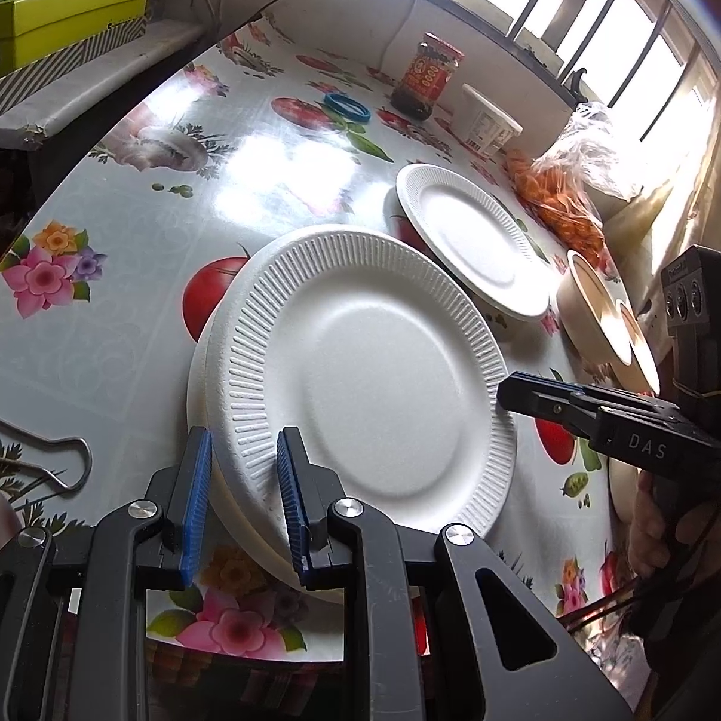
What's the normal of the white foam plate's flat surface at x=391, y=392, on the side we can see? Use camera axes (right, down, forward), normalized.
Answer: (0.49, -0.41, -0.77)
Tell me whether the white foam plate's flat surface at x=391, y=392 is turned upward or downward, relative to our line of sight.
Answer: upward
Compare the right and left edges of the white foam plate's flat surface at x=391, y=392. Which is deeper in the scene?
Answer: the right edge
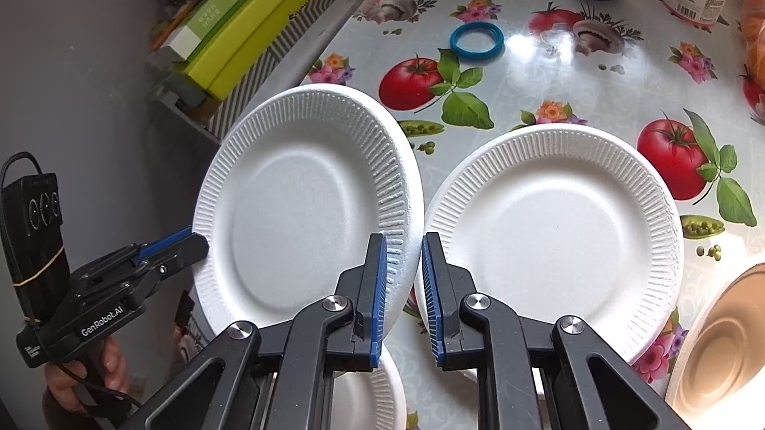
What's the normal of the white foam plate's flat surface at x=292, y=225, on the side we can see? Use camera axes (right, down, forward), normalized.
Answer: (-0.41, -0.20, -0.89)
